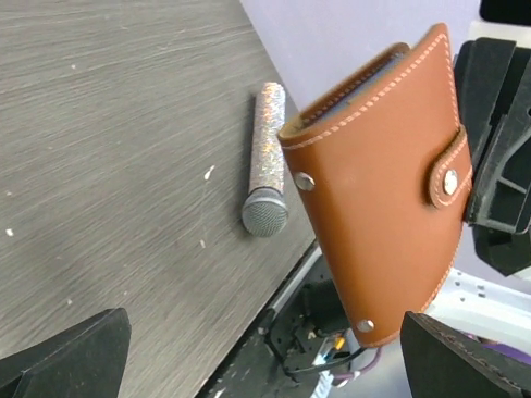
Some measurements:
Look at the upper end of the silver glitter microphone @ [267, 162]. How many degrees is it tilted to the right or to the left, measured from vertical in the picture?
2° to the right
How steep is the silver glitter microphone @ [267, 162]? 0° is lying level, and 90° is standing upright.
3°
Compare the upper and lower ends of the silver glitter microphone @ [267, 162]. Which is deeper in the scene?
The upper end
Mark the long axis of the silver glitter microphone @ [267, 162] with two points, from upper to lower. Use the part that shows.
[269, 82] and [264, 236]
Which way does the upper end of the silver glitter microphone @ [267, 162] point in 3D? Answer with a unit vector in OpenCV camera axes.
[0.03, -0.74, 0.67]
